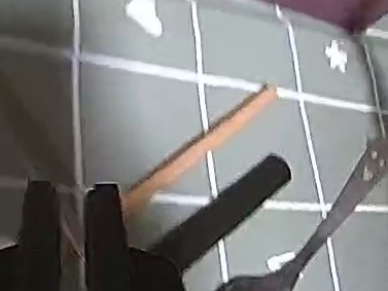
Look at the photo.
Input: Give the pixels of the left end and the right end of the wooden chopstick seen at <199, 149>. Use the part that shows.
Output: <121, 208> and <275, 87>
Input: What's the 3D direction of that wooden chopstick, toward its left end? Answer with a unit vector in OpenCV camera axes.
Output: (-0.61, 0.47, -0.64)
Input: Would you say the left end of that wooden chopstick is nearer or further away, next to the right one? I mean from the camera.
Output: Nearer.
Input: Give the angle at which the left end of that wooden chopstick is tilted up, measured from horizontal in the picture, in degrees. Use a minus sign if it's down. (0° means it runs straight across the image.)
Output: -38
